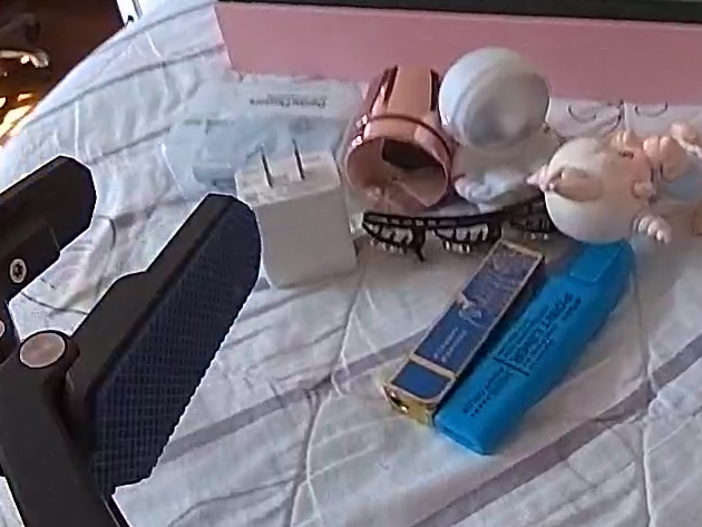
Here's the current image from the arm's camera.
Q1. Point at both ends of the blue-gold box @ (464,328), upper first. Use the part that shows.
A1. (525,243) and (401,412)

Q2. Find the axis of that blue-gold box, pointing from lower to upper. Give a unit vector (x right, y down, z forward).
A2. x=0.61, y=-0.66, z=0.44

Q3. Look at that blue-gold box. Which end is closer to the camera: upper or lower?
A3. Lower.

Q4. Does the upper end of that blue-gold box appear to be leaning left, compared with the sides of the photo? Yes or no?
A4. No.

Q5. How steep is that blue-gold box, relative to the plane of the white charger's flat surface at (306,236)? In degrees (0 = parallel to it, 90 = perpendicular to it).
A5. 38°.

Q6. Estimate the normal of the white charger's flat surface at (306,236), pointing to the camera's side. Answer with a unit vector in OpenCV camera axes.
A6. x=0.23, y=0.71, z=-0.67

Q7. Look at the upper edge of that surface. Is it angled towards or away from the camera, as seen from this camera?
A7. Towards.

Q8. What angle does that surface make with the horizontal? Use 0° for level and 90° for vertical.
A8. 89°.

